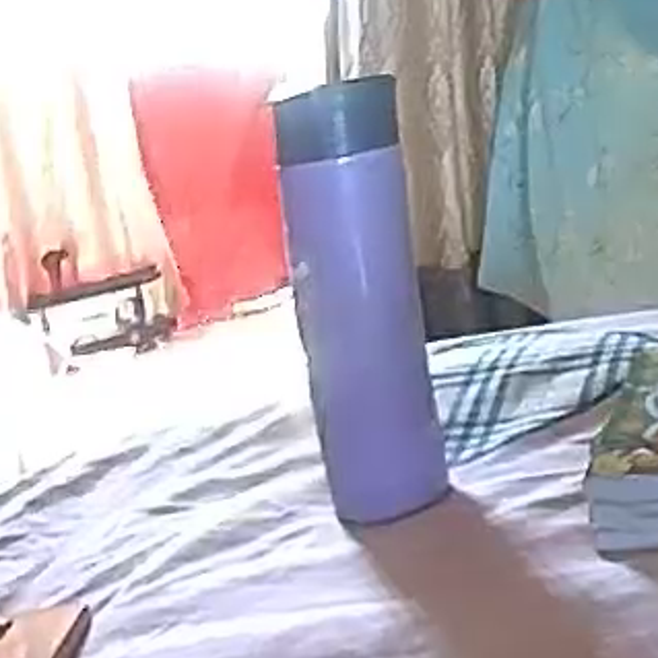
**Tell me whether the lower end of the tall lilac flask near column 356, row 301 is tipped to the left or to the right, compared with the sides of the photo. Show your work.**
Ends: lower column 396, row 522; upper column 333, row 79
Result: To the right

